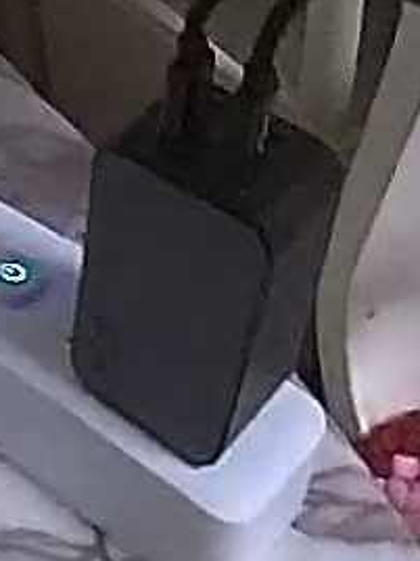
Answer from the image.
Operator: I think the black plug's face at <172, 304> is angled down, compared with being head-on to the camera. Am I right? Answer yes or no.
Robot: yes
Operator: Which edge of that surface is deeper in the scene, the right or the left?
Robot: left
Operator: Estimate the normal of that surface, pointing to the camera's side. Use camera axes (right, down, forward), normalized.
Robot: x=-0.50, y=0.49, z=-0.72
